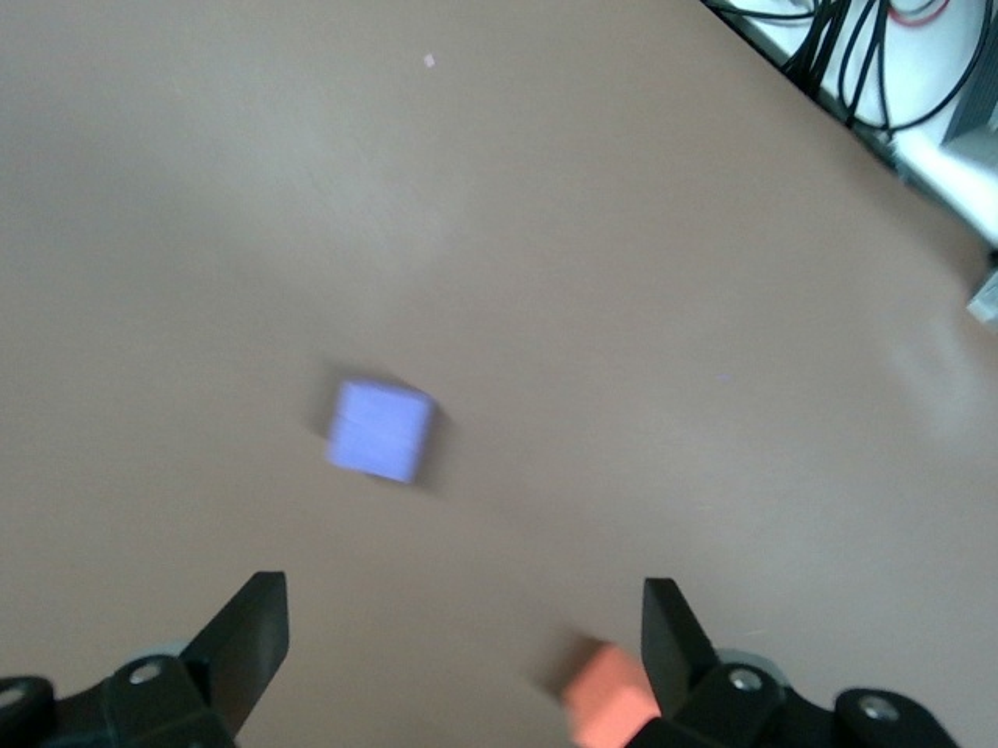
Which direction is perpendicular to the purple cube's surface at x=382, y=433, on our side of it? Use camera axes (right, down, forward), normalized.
(0.01, 0.02, -1.00)
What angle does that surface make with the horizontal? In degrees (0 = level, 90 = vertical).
2 degrees
